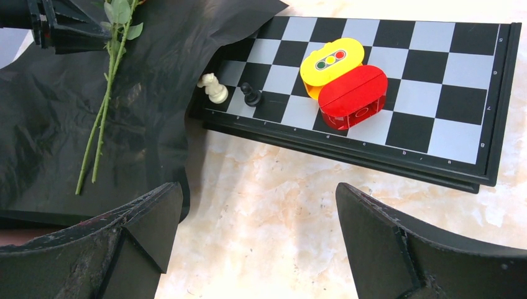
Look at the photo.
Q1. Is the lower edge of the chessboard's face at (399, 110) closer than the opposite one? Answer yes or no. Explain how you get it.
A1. Normal (right, down, forward): x=-0.33, y=-0.31, z=-0.89
Result: Yes

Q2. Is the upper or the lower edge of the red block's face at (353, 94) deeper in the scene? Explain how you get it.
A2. Normal (right, down, forward): x=-0.30, y=-0.24, z=-0.92
Result: The upper edge

